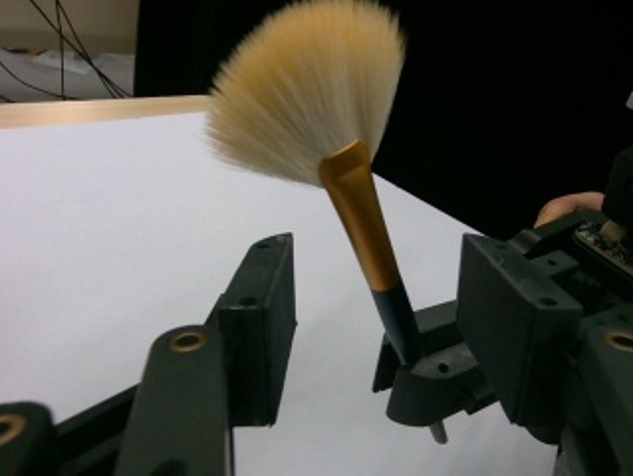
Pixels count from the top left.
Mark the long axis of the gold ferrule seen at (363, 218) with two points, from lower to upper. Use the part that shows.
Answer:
(389, 288) and (336, 147)
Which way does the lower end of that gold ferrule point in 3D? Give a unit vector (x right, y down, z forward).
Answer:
x=0.32, y=0.63, z=0.71
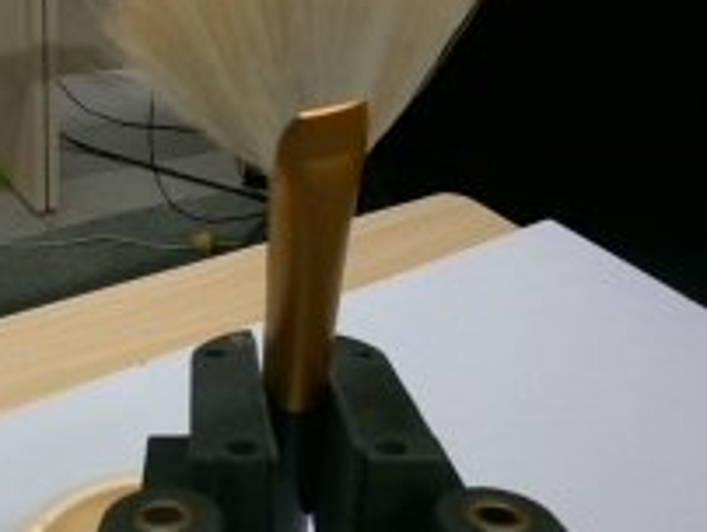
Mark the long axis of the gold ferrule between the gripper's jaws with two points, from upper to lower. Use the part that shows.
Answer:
(324, 100) and (295, 412)
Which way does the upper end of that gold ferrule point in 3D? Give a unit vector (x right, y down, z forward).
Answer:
x=0.11, y=-0.87, z=-0.47
